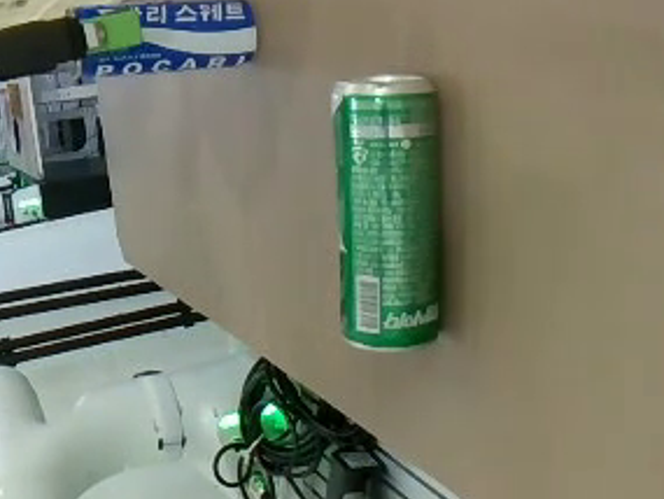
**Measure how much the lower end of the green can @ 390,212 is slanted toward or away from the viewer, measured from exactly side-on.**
11 degrees away.

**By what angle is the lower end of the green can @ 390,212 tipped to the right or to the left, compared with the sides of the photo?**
1 degree right.

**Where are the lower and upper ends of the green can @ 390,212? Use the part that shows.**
391,348 and 384,75

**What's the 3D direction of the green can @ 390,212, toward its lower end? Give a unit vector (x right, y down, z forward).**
(0.03, 0.97, 0.23)

